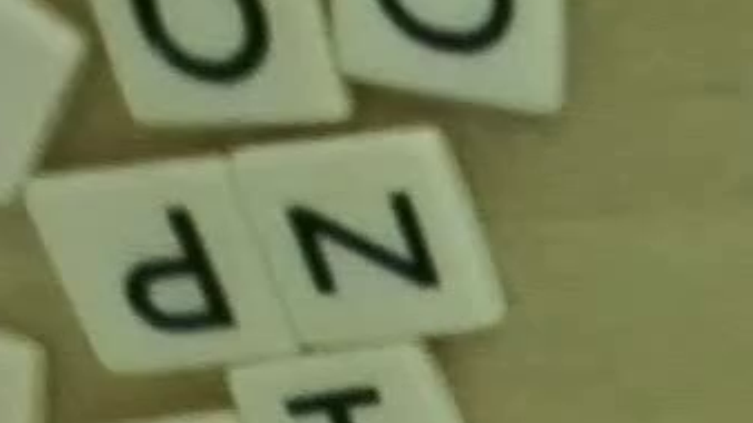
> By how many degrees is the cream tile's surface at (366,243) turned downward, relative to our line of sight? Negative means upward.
17
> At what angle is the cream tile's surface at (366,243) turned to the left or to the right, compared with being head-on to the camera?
Left by 22°.
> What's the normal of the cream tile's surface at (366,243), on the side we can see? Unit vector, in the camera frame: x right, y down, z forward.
(-0.36, 0.26, -0.90)
